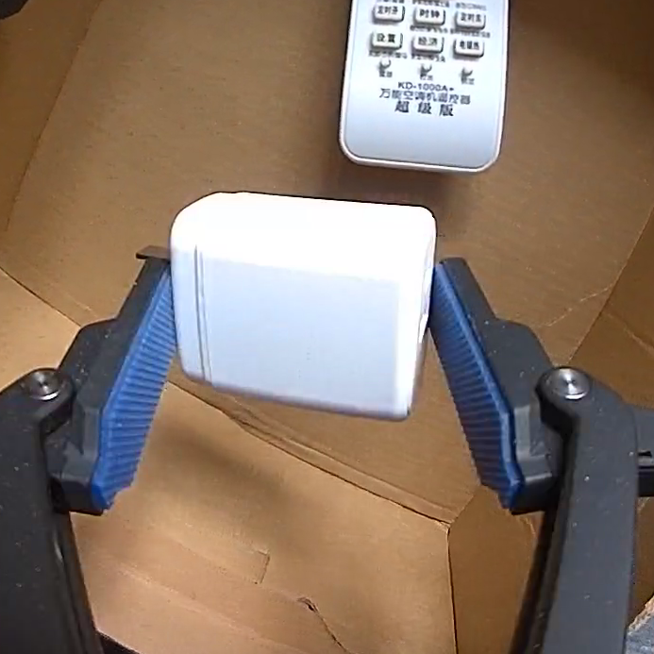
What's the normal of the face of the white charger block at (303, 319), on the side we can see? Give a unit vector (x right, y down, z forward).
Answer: (-0.19, 0.34, -0.92)
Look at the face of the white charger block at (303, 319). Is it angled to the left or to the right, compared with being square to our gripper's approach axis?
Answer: left
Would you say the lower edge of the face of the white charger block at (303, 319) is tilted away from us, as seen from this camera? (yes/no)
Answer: yes
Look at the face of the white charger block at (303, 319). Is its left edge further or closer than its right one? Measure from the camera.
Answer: further
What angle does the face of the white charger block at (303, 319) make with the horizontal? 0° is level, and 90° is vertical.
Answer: 4°
